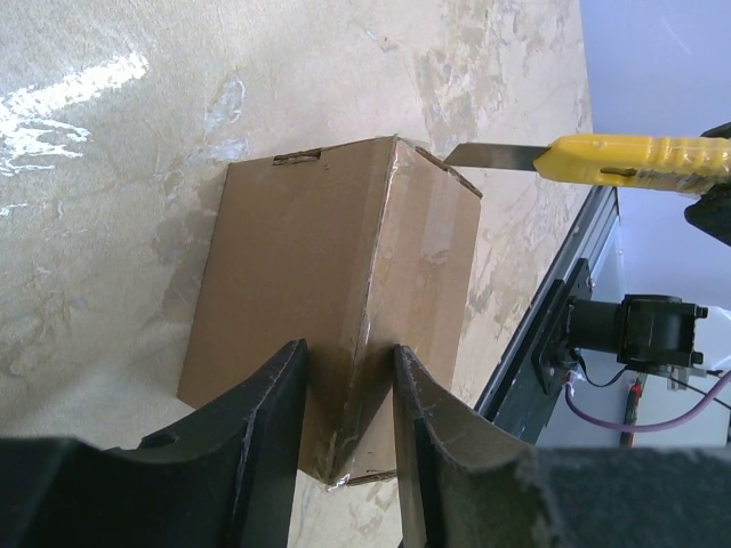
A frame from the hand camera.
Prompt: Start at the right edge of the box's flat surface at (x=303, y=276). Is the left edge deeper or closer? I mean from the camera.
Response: deeper

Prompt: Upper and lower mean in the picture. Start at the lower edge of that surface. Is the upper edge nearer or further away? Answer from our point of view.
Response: further away

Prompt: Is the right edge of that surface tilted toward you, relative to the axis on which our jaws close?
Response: yep

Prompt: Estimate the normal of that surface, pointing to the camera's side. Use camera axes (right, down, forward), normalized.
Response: (-0.65, -0.20, -0.73)

